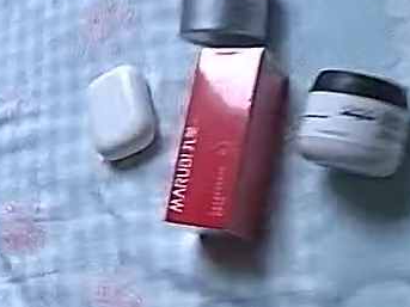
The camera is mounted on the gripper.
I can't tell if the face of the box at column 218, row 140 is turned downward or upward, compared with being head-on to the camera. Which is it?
up
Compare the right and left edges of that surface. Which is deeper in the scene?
left
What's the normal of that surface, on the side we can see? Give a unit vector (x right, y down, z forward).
x=-0.44, y=-0.27, z=-0.86
